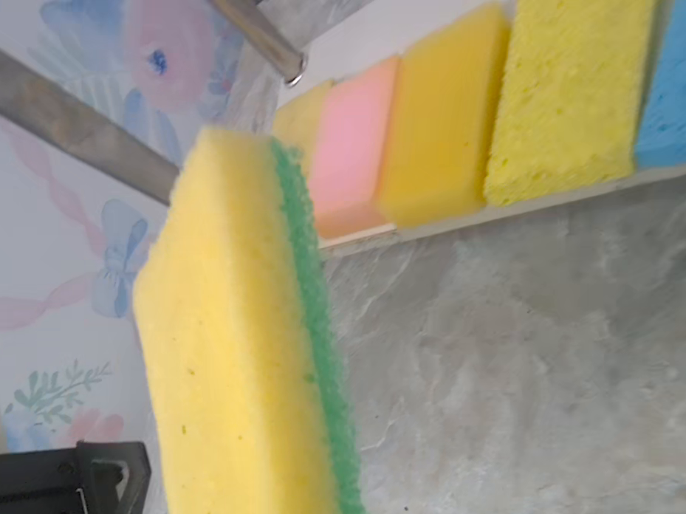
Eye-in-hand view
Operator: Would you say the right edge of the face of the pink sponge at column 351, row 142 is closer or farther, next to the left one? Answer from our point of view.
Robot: Closer.
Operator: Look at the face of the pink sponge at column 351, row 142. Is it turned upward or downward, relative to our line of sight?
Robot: Upward.
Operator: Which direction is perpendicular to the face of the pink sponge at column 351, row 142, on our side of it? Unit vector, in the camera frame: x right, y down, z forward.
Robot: (-0.66, -0.40, -0.64)
